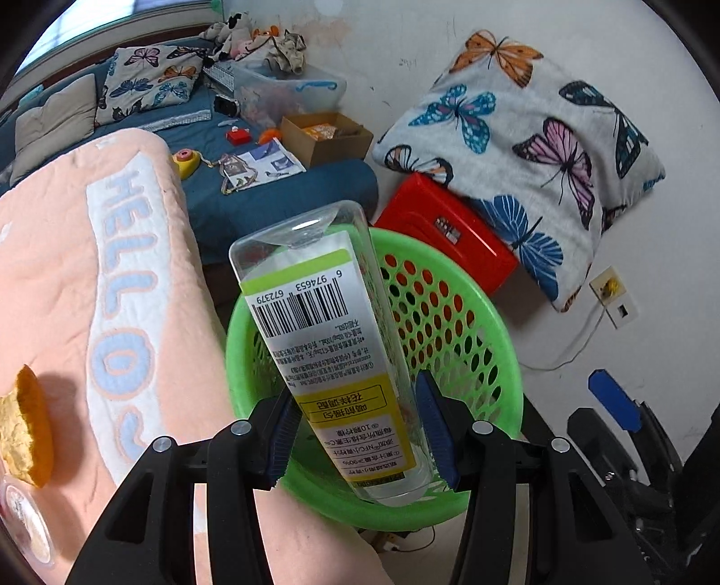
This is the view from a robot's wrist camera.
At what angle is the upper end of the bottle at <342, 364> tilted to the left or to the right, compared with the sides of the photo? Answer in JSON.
{"direction": "left", "degrees": 22}
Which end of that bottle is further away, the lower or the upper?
The lower end
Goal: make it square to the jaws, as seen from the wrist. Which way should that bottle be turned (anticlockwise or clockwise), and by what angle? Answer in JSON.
{"turn": "clockwise", "degrees": 18}
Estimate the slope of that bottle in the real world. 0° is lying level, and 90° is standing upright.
37 degrees
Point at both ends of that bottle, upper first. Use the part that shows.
<289, 218> and <402, 506>
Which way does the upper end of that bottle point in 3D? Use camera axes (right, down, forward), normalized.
(-0.30, -0.92, -0.23)
